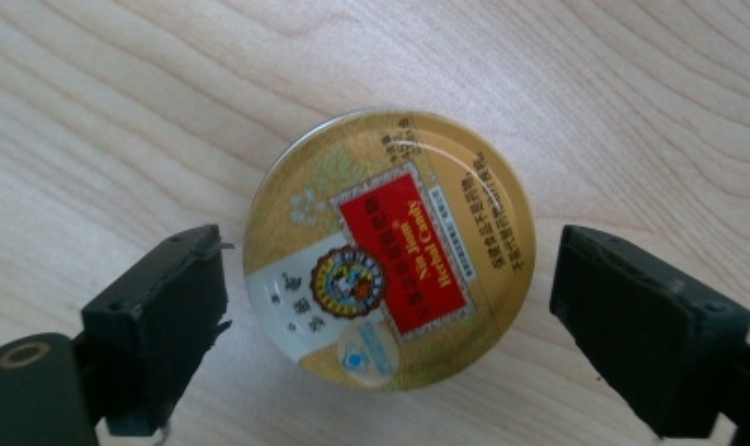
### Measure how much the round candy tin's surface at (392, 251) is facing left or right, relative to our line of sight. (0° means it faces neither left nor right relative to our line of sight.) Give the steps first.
Normal (right, down, forward): (0.12, 0.23, -0.97)
Result: 10 degrees right.

